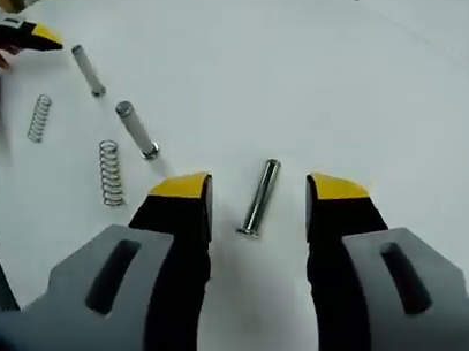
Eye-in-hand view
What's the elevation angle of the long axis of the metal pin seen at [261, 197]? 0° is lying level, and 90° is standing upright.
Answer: 2°
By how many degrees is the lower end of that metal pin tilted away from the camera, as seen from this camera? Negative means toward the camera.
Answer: -16
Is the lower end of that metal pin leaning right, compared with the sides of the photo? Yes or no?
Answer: no
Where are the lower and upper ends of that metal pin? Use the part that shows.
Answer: [247, 235] and [274, 159]
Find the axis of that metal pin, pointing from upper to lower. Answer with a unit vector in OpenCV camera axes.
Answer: x=-0.36, y=0.88, z=-0.32
